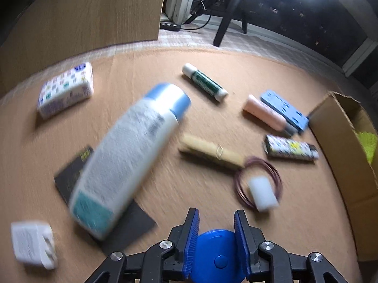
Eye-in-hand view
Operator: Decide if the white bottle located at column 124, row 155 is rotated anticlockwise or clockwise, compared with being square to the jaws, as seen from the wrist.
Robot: Clockwise.
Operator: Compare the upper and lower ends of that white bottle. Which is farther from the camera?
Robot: The upper end.
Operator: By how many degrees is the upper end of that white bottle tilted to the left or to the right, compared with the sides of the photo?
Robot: 33° to the right.
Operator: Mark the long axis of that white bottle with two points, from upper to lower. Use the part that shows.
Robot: column 178, row 86 and column 85, row 231
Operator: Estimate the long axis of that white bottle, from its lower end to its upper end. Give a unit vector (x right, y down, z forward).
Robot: (0.44, -0.76, 0.48)
